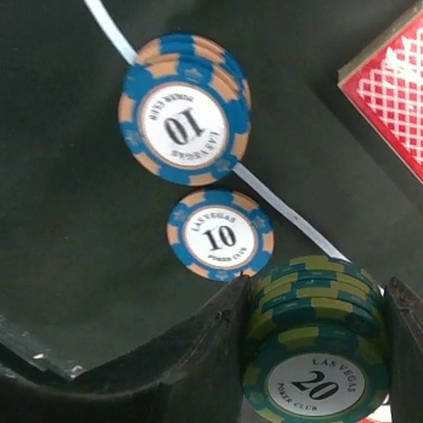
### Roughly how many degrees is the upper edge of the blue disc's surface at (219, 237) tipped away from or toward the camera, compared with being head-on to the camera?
Toward by 31 degrees.

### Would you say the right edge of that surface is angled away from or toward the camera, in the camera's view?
Toward.

